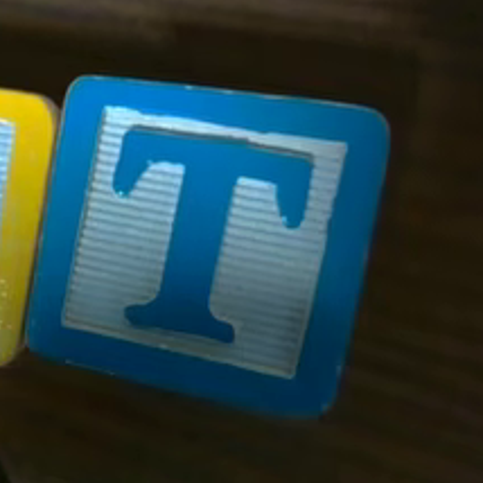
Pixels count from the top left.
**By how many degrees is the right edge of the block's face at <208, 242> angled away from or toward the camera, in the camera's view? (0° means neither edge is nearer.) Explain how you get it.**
Normal (right, down, forward): x=0.10, y=0.02, z=-0.99
Result: 4 deg away

